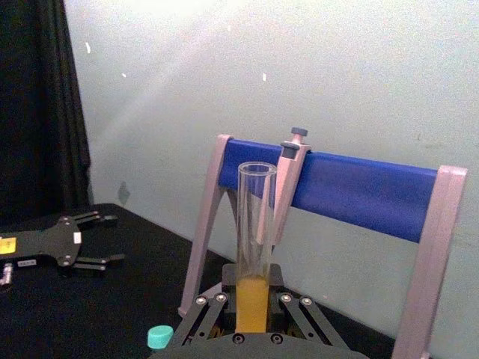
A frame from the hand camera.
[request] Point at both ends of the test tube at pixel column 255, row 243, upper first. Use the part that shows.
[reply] column 260, row 162 and column 250, row 333
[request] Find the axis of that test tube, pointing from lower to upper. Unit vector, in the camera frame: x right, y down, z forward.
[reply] (0.03, -0.94, -0.35)
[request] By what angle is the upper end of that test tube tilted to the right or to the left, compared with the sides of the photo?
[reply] Right by 3°
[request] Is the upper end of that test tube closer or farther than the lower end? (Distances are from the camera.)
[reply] Closer
